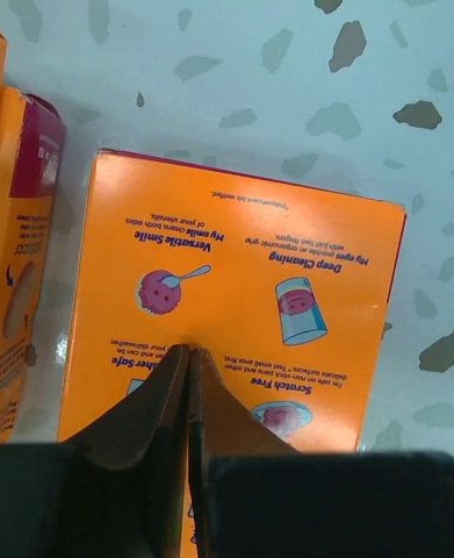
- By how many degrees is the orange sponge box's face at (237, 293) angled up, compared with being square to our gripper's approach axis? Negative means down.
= 41
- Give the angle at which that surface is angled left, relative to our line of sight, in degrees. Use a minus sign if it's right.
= -6
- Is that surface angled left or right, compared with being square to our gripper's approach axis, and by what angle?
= right by 3°
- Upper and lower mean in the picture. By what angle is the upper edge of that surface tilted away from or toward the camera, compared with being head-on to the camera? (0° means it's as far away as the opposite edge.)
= toward the camera by 8°
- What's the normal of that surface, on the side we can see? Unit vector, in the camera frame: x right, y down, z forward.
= x=0.08, y=0.11, z=-0.99
